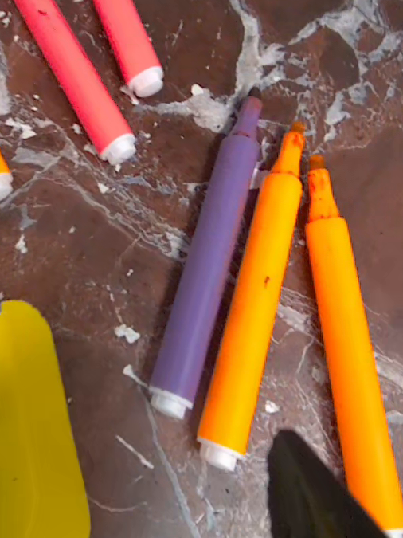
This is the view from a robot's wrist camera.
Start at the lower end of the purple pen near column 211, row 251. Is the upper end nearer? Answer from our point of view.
nope

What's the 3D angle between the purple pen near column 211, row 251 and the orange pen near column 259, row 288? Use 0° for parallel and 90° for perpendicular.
1°

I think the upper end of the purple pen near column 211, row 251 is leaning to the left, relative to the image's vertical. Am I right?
nope

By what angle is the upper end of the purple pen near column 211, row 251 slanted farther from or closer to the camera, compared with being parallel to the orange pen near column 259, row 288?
0°

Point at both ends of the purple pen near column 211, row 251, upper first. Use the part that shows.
column 255, row 96 and column 166, row 414

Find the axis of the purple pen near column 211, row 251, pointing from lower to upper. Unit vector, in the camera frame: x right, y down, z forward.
x=0.29, y=-0.92, z=0.25

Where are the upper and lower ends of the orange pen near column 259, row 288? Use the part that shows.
column 296, row 122 and column 217, row 467

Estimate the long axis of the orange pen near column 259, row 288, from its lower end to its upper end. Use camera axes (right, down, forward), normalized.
x=0.28, y=-0.93, z=0.25

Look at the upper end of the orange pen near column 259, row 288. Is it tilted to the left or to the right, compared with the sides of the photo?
right

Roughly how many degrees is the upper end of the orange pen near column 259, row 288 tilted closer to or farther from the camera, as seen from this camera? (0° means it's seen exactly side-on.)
farther by 16°

